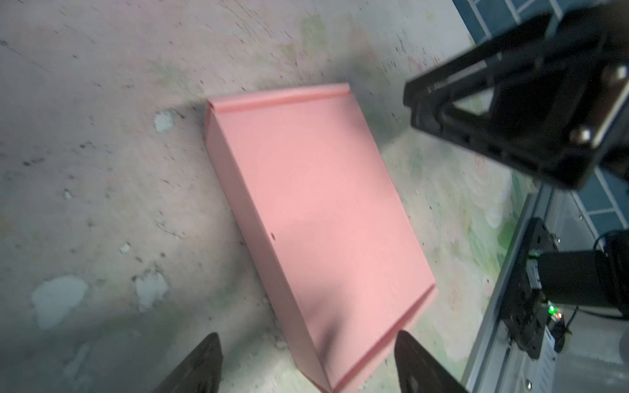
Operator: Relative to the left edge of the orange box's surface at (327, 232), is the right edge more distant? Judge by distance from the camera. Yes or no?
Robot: yes
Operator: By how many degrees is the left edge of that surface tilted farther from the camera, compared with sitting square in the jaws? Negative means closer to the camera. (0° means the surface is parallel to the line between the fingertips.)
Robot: -26
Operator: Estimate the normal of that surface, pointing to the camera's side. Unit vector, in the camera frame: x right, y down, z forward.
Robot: (0.48, -0.29, -0.83)
